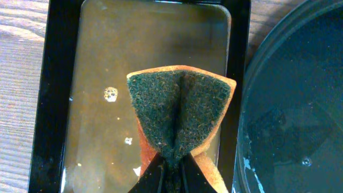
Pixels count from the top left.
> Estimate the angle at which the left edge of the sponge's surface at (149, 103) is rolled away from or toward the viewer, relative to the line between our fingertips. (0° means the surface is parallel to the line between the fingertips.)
0°
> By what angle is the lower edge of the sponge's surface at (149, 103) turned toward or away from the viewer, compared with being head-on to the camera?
2° away
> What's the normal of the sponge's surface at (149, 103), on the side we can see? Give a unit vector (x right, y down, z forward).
(-0.01, 0.00, -1.00)
